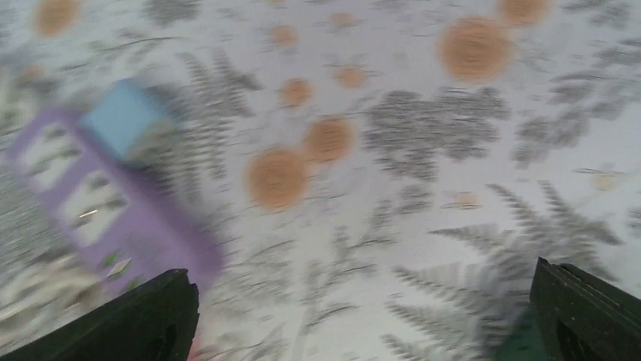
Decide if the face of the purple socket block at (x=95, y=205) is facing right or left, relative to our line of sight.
Left.
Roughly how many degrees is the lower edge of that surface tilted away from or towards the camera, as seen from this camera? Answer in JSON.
{"direction": "towards", "degrees": 7}
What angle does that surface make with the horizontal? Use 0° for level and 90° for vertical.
0°.
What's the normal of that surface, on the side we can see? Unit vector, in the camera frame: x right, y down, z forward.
x=-0.29, y=-0.13, z=-0.95
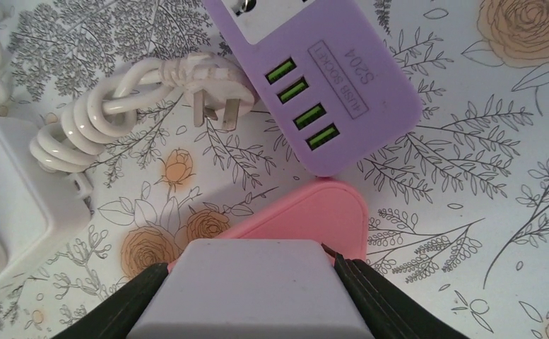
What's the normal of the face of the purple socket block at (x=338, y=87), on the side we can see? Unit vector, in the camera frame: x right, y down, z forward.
x=-0.19, y=0.03, z=-0.98
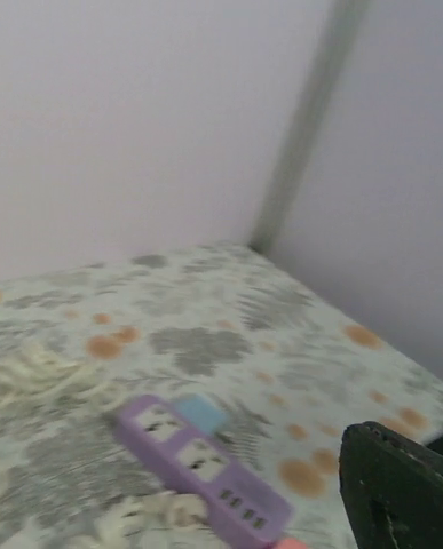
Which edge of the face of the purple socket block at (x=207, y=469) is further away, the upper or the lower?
The upper edge.
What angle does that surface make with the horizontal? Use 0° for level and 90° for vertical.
1°.
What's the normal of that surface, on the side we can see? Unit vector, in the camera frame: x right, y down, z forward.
x=0.27, y=-0.83, z=-0.49
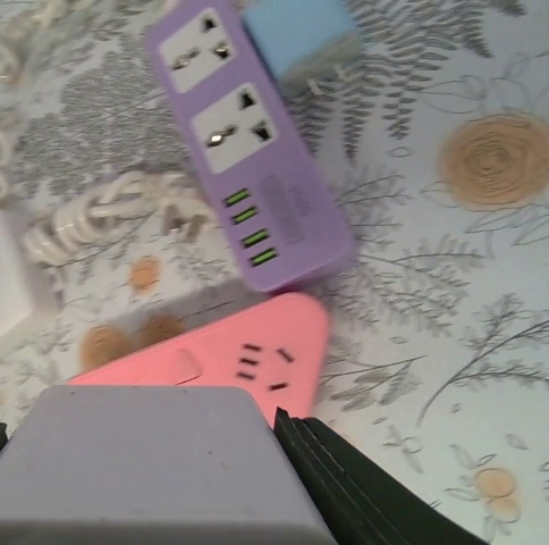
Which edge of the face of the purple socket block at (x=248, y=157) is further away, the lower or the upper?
The upper edge.
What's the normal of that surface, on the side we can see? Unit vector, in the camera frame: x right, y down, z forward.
x=-0.28, y=-0.11, z=-0.95
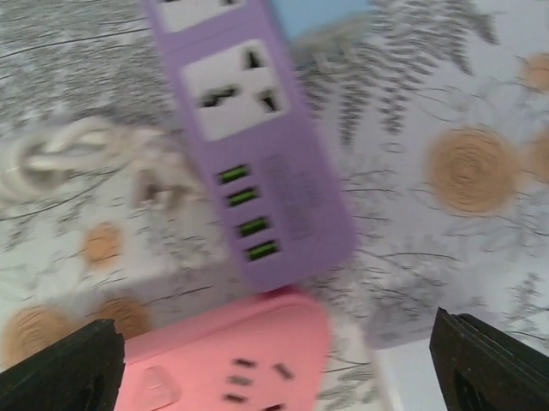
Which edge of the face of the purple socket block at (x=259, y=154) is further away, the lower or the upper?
The upper edge.
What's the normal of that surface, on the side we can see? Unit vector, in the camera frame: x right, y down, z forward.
x=-0.09, y=-0.11, z=-0.99
